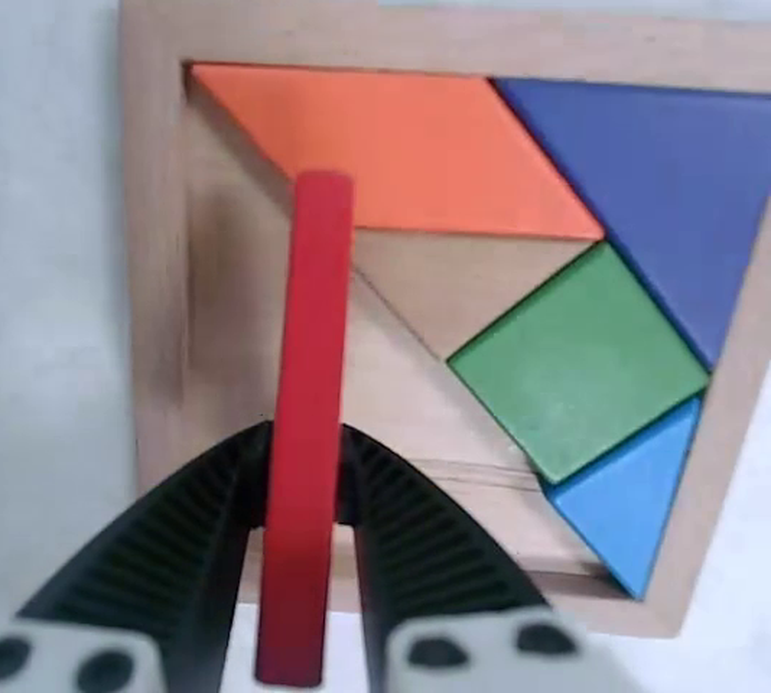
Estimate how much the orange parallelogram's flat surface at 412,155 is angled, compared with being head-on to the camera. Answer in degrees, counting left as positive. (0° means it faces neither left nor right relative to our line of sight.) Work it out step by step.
Normal (right, down, forward): x=0.05, y=0.34, z=-0.94
Result: -5
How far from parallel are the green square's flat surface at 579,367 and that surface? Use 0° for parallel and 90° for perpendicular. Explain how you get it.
Normal (right, down, forward): x=0.07, y=0.34, z=-0.94
Other normal: x=0.05, y=0.34, z=-0.94
Result: 1°.
